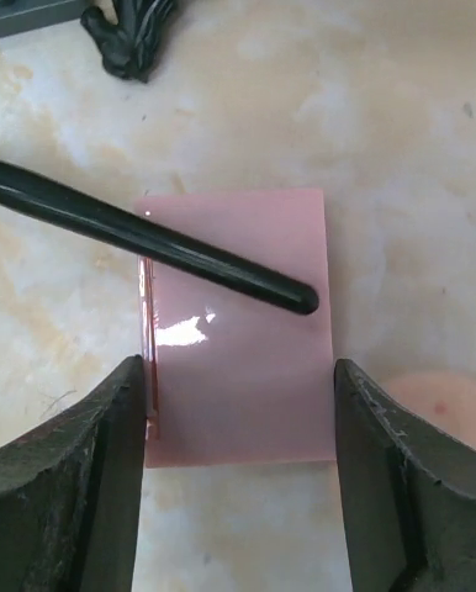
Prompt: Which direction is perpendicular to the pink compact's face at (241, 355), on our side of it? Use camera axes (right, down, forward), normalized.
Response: x=-0.02, y=-0.06, z=-1.00

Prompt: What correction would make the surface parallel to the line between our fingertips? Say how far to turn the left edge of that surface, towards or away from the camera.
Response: Turn it 1° away from the camera.

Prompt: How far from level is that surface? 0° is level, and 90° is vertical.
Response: 3°.

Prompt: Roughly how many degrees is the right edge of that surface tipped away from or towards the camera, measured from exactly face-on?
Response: 1° towards.

